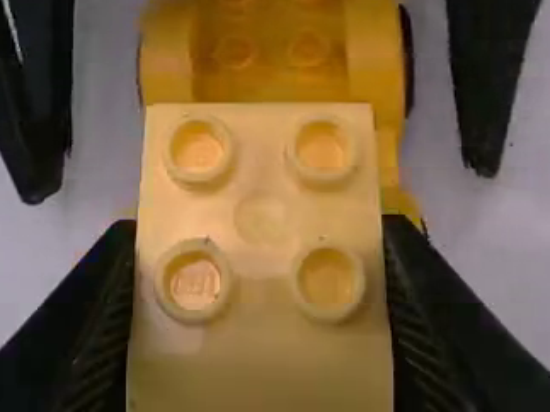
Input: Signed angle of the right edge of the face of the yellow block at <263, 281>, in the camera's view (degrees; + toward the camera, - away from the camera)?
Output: 0
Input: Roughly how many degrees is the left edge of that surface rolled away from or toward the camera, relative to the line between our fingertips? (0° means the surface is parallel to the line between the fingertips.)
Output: 1° toward the camera
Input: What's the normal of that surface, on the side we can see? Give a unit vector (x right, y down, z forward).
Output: [0.01, -0.16, -0.99]
